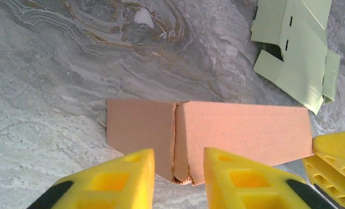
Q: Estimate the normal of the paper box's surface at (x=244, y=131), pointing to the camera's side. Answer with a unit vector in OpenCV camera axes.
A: (0.55, -0.12, -0.82)
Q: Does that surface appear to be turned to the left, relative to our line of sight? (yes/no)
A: No.
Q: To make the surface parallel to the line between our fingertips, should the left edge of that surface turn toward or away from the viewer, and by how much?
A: Turn it 35 deg away from the viewer.
